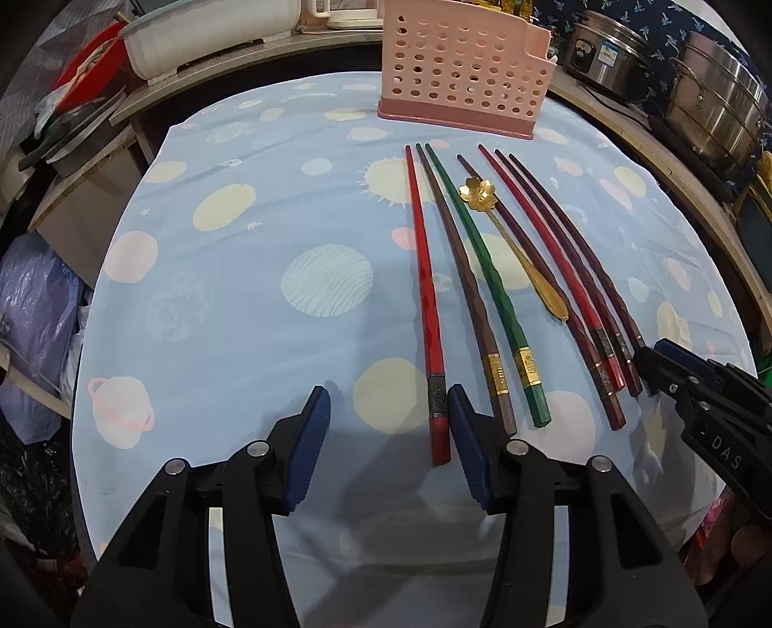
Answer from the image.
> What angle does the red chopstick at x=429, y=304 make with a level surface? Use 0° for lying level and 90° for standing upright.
0 degrees.
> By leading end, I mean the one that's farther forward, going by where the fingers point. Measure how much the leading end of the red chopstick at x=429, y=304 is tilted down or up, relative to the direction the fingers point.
45 degrees up.
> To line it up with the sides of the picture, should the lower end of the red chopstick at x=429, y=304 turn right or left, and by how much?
Turn it 6 degrees left.
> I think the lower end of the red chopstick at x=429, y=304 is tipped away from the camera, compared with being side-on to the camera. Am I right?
No.
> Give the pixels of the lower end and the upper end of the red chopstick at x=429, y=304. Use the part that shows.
x=442, y=464 and x=407, y=145
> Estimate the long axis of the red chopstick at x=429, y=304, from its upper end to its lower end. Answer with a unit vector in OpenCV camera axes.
x=0.02, y=0.87, z=-0.50
